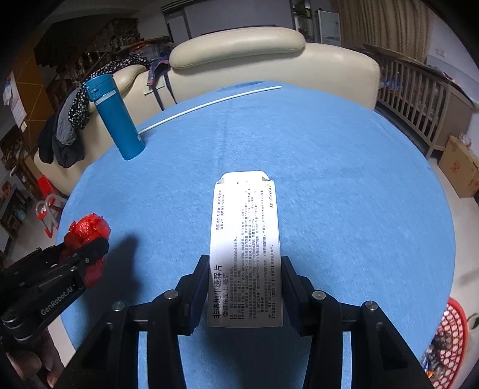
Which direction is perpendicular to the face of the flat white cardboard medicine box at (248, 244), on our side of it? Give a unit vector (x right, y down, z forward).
(-0.09, -0.51, -0.85)
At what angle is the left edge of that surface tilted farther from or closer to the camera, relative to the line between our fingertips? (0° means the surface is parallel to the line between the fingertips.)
Farther by 5°.
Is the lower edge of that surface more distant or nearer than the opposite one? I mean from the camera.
Nearer.
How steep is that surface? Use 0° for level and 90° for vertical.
13°.
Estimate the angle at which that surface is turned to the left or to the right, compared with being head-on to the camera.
Left by 3°.
